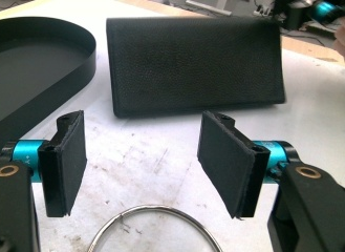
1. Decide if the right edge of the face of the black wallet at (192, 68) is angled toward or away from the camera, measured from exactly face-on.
away
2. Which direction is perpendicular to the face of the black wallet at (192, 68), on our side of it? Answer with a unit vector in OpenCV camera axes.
x=0.35, y=0.04, z=-0.94
